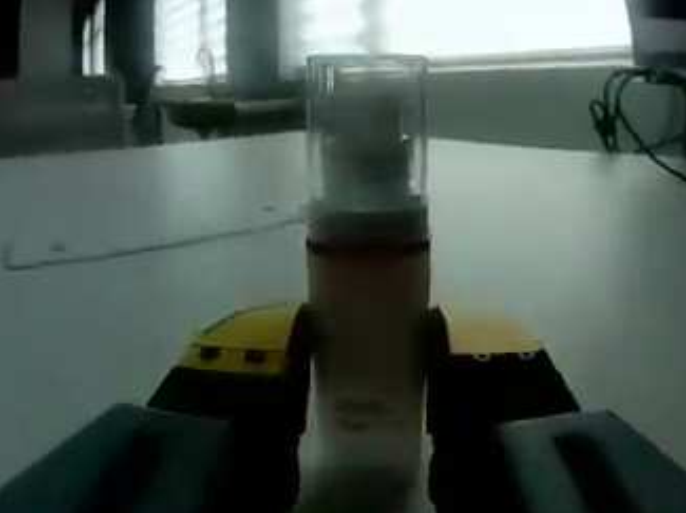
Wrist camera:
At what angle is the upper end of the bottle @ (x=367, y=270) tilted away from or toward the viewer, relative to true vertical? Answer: 6° away from the viewer
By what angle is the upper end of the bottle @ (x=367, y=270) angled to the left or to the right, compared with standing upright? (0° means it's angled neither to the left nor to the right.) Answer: 1° to the left
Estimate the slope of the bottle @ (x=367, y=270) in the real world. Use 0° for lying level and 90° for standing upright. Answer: 84°
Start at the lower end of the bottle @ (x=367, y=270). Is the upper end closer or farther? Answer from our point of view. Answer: Closer
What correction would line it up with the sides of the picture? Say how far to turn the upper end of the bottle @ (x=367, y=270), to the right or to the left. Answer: Turn it 2° to the right
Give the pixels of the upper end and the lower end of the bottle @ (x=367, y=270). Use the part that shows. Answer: (x=357, y=54) and (x=373, y=482)
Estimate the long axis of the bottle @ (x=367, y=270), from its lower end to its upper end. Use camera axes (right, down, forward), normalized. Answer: [-0.05, -0.96, -0.28]
